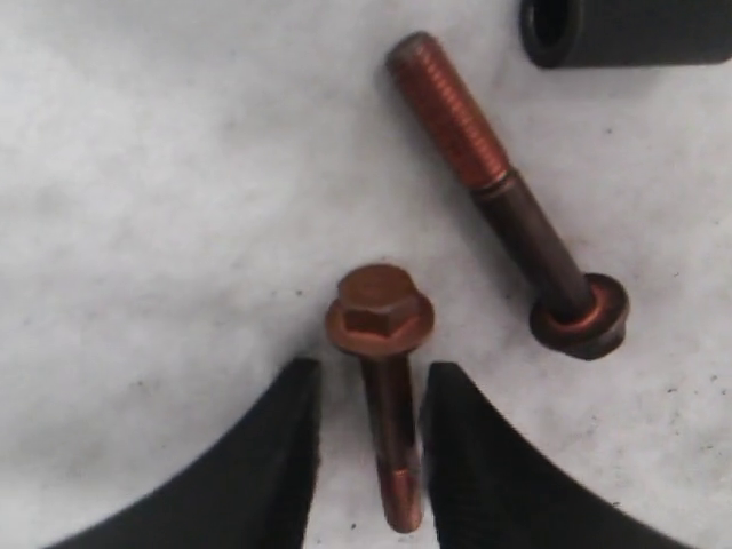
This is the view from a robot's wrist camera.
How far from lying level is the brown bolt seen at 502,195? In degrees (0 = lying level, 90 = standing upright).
0 degrees.
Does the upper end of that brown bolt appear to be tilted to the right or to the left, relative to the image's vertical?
To the left.
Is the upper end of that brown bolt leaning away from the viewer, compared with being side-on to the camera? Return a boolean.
False
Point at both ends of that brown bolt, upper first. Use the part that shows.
406,37 and 602,356
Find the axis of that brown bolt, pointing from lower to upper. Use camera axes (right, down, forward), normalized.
(-0.56, -0.65, -0.51)
